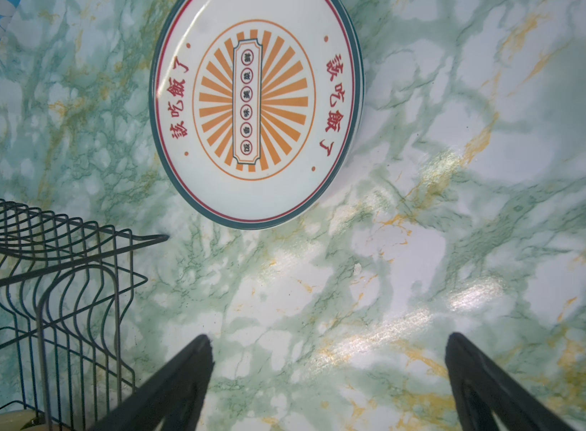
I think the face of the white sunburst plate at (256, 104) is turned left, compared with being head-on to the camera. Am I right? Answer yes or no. Yes.
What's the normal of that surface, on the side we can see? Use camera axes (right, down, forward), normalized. x=-0.43, y=0.13, z=-0.89
